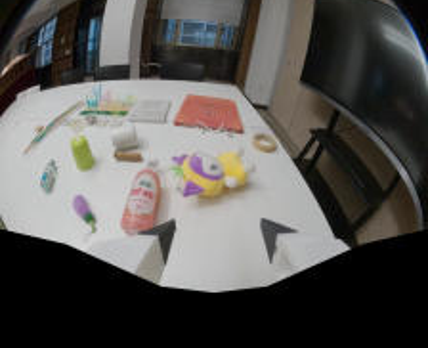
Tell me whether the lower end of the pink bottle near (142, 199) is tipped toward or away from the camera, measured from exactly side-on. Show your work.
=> Ends: lower (133, 235); upper (154, 162)
Axis, upper to lower (right, down, forward): (0.04, 0.72, -0.69)
Result: Toward
